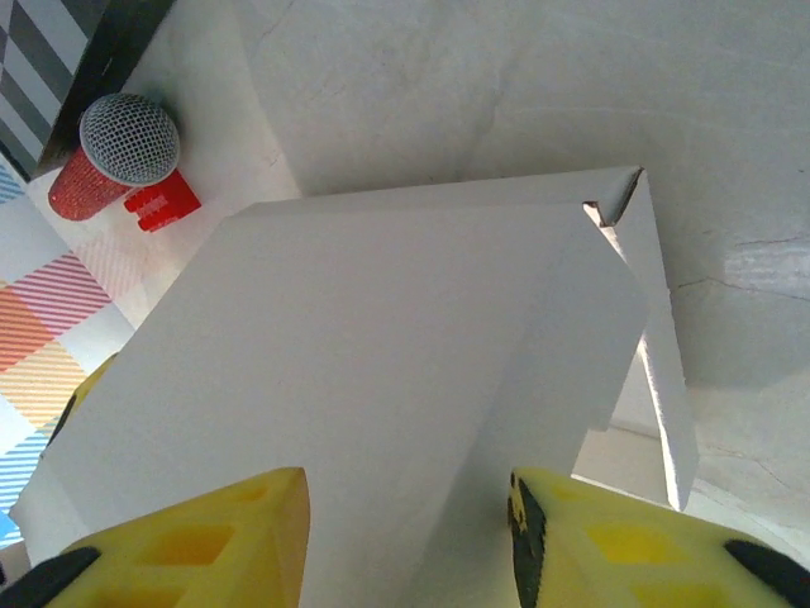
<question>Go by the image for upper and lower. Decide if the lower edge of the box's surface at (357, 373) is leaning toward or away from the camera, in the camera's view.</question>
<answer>toward</answer>
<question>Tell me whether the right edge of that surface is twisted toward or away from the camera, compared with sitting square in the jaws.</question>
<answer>toward</answer>
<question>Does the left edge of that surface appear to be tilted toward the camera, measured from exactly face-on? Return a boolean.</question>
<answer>false</answer>
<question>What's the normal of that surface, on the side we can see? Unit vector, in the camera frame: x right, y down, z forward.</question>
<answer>[-0.52, -0.58, -0.62]</answer>
